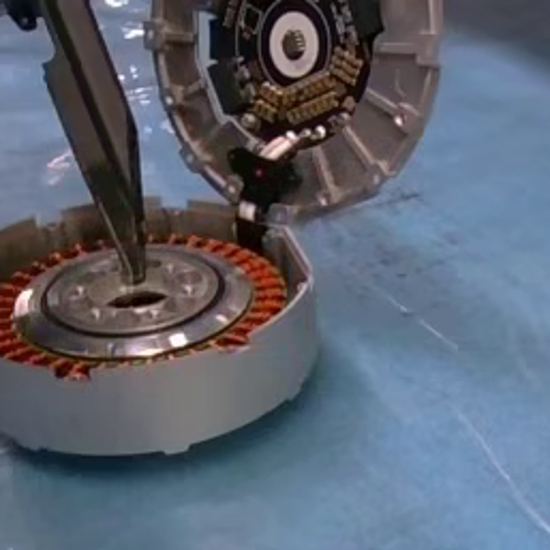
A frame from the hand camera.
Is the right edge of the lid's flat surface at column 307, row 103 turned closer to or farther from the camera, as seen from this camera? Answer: closer
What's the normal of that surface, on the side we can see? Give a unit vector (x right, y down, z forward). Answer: (-0.26, 0.18, -0.95)
